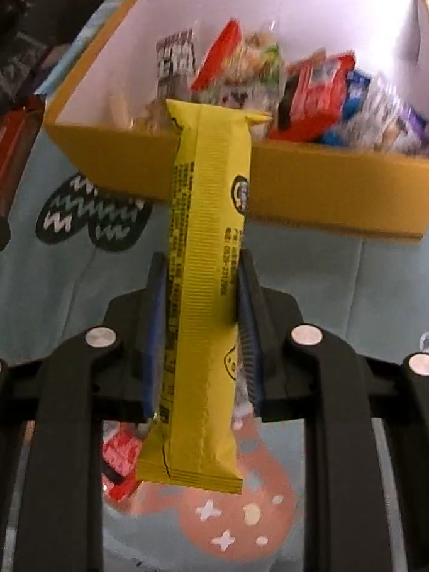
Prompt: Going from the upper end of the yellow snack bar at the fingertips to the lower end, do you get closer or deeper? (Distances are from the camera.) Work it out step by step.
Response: Ends: lower (190, 492); upper (213, 102)
Axis, upper to lower (right, down, forward): (-0.06, 0.99, 0.09)
Result: deeper

